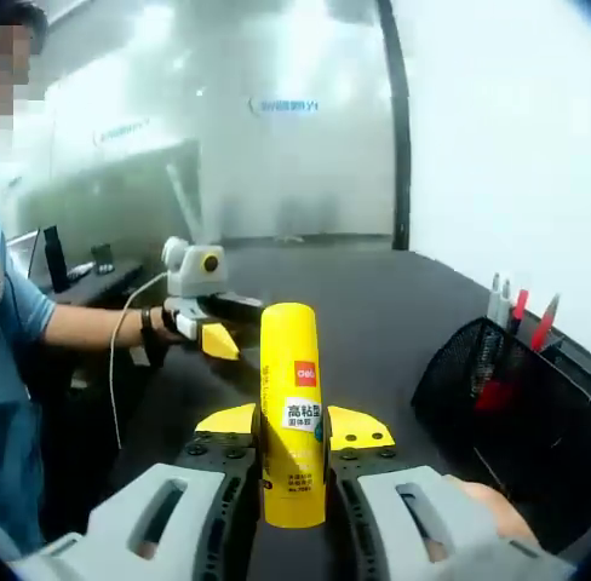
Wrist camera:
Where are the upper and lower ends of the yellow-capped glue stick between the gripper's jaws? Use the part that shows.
286,304 and 298,527
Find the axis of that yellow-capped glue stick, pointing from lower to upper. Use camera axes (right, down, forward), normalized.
x=-0.05, y=-0.87, z=0.49
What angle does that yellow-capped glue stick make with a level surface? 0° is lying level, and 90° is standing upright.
39°
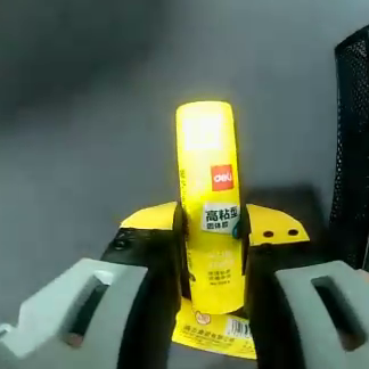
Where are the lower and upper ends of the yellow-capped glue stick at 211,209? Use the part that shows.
221,313 and 204,101
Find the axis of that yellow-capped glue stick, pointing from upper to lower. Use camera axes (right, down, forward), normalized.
x=0.05, y=1.00, z=0.03
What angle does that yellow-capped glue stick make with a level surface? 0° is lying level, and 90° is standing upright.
3°
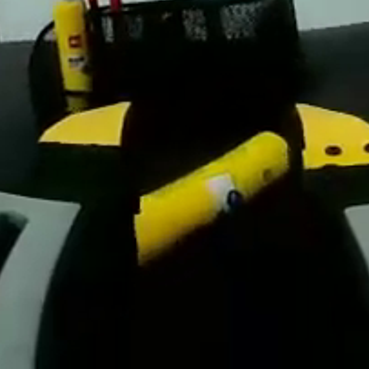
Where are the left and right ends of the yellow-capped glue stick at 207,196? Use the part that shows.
125,244 and 284,140
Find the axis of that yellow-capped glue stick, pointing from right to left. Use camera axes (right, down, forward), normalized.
x=-0.74, y=0.48, z=-0.47
